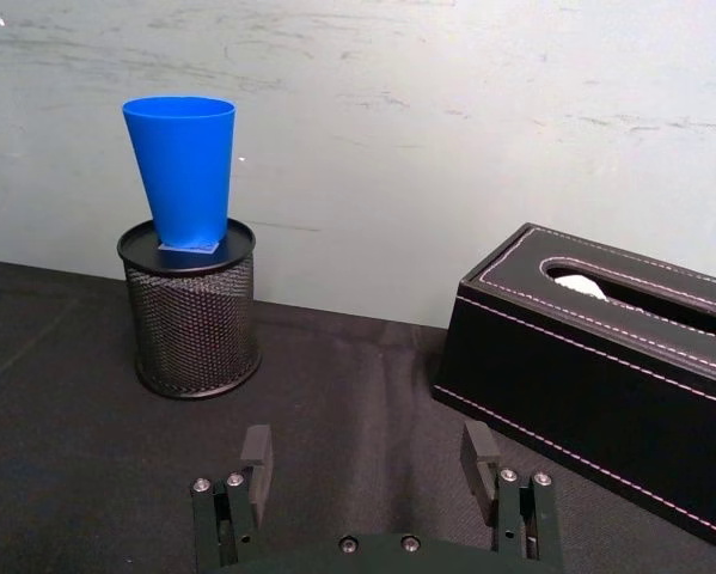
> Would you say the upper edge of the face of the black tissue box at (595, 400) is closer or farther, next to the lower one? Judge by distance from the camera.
Closer
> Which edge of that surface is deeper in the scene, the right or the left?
Left
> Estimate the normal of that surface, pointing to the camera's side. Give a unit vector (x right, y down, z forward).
x=-0.57, y=0.42, z=-0.71
